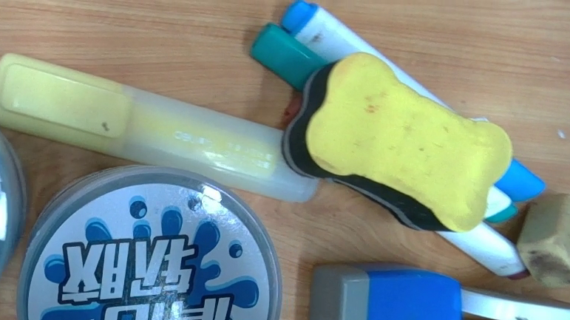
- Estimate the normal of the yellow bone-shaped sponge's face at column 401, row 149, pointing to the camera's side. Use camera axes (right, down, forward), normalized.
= x=0.47, y=-0.07, z=-0.88
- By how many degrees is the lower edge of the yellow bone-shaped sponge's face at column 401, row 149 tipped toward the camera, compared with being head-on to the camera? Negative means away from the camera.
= 5
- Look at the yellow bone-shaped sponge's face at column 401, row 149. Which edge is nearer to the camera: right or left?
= Left
